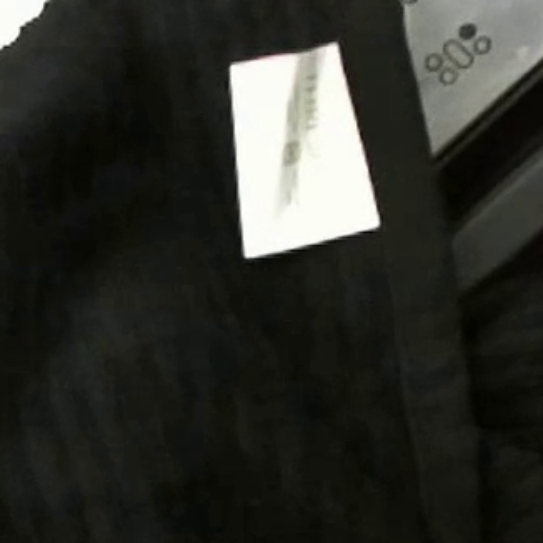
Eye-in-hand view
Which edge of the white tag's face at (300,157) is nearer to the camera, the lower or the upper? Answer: lower
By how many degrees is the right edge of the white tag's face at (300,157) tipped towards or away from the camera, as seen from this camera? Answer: away by 10°
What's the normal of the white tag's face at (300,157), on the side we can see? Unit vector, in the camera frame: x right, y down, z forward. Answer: x=0.15, y=-0.17, z=-0.97
